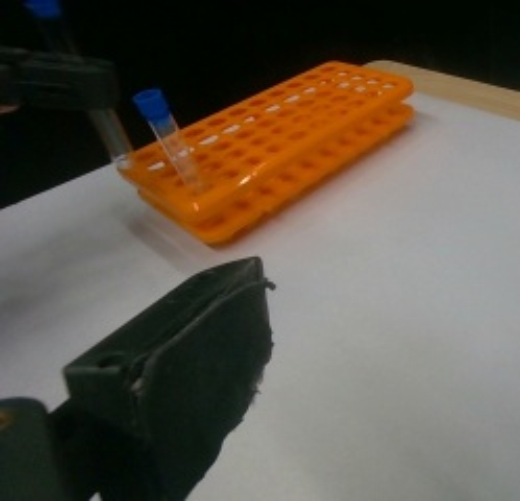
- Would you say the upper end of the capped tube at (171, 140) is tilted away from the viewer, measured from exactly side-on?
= no
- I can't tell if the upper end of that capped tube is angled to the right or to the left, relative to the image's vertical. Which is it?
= left
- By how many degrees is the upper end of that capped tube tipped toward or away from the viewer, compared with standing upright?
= toward by 7°
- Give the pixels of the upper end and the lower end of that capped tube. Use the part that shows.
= (144, 90) and (196, 187)
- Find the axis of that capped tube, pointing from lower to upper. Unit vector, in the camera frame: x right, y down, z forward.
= x=-0.29, y=-0.66, z=-0.69
